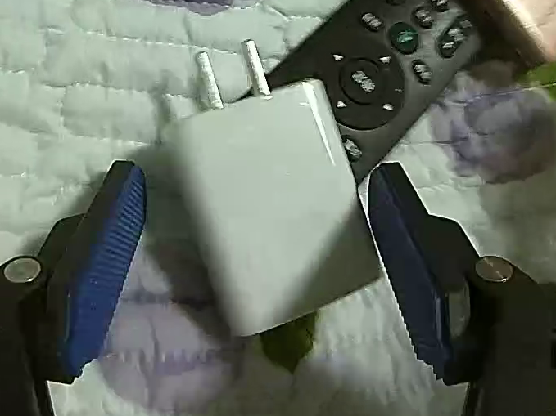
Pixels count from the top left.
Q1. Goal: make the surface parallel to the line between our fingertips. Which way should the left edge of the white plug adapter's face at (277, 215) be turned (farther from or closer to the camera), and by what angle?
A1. turn it farther from the camera by 5 deg

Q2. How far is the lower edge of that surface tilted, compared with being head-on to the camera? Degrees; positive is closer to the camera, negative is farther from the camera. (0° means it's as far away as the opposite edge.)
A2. -1

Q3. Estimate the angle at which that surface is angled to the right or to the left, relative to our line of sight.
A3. to the right by 8 deg

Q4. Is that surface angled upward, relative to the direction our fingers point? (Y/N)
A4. Y

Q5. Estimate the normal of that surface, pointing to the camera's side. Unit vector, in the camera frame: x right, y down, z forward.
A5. x=0.14, y=0.00, z=-0.99

